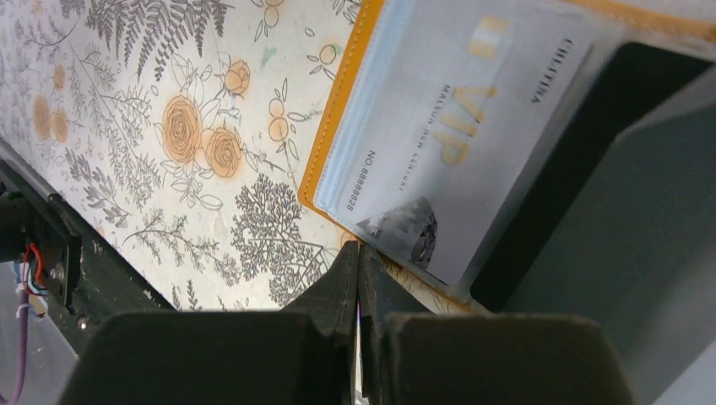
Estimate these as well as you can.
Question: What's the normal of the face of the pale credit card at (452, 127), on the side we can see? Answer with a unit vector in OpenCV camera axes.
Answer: x=-0.54, y=0.11, z=-0.84

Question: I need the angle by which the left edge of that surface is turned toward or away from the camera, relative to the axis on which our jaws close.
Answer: 32° away

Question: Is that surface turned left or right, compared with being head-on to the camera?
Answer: Left

